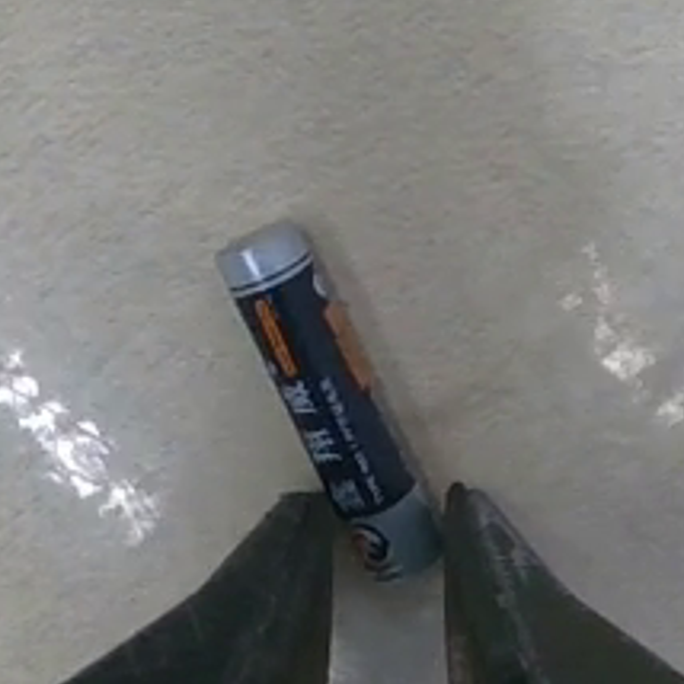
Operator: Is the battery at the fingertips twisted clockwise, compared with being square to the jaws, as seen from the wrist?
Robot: No
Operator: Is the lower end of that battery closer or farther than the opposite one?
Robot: Farther
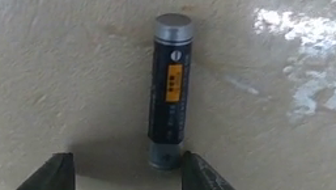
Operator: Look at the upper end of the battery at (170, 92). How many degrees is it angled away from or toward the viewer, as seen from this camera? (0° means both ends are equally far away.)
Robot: Toward by 33 degrees
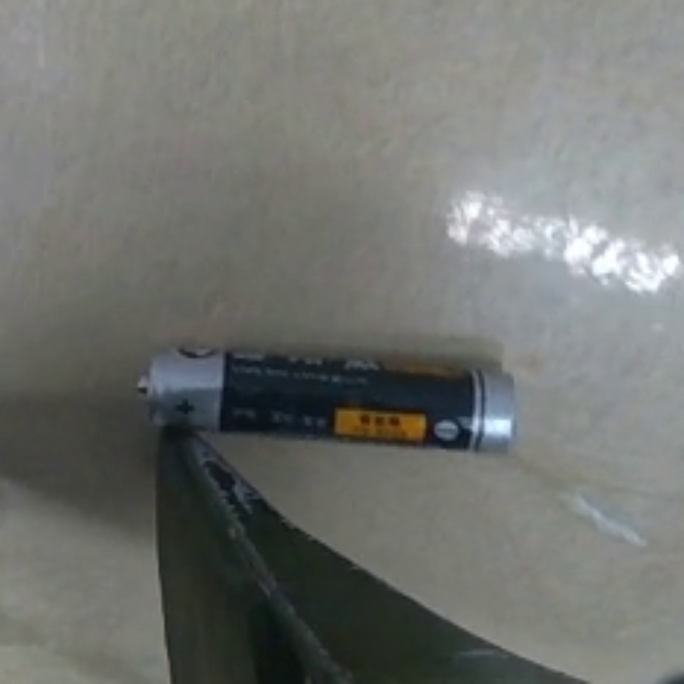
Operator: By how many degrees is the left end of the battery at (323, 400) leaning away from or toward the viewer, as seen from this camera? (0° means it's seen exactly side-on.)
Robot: Away by 1 degree
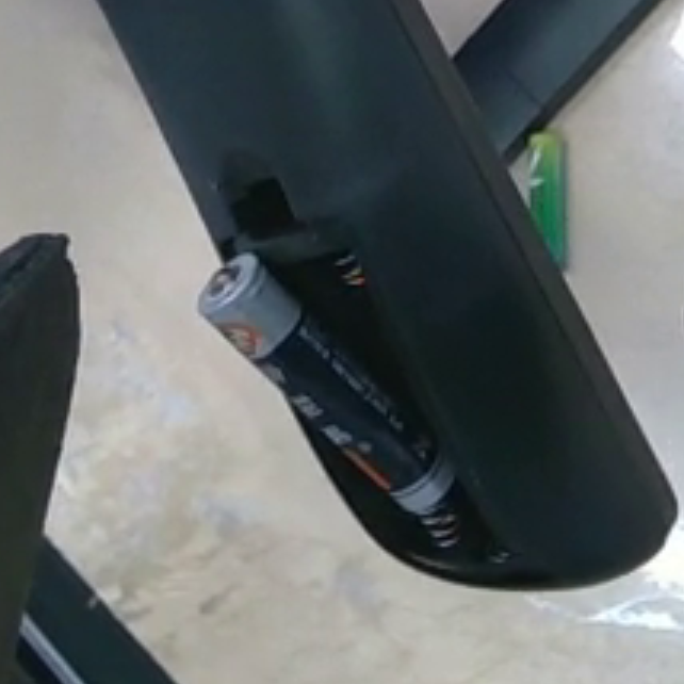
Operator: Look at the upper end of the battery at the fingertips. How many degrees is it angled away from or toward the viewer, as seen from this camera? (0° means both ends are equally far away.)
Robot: Toward by 20 degrees
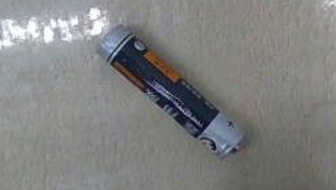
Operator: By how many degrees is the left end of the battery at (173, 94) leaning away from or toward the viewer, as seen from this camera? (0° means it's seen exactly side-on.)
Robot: Away by 2 degrees
